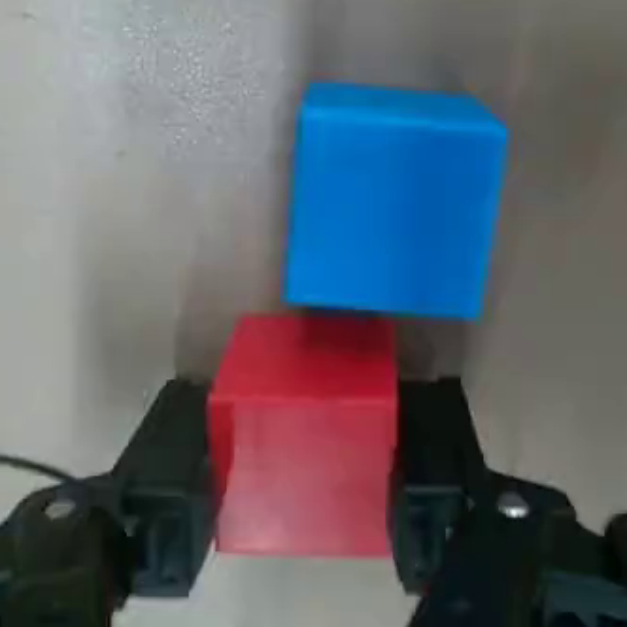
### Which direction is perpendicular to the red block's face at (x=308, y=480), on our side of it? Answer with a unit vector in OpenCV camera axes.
(-0.09, 0.39, -0.92)

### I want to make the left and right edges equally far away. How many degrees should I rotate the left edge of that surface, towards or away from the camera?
Turn it 6° towards the camera.

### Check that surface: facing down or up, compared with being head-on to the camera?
Down.

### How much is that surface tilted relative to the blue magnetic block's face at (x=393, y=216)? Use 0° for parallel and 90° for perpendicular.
3°.

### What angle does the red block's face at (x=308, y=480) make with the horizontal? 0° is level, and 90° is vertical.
3°.

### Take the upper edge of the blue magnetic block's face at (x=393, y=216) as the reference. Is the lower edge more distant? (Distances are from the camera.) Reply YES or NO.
YES

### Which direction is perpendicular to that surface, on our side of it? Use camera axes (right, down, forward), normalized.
(-0.04, 0.40, -0.91)

